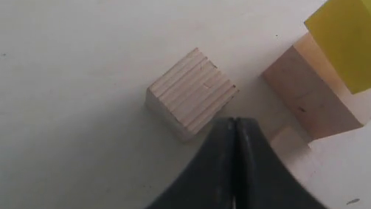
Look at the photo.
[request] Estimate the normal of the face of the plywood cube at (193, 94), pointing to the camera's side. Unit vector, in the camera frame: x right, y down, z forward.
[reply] [0.11, -0.22, -0.97]
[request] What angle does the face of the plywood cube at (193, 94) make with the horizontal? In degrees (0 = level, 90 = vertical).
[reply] 1 degree
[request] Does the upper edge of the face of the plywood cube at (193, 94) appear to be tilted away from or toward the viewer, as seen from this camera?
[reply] away
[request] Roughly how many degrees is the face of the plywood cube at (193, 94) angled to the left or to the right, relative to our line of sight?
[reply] 8 degrees right
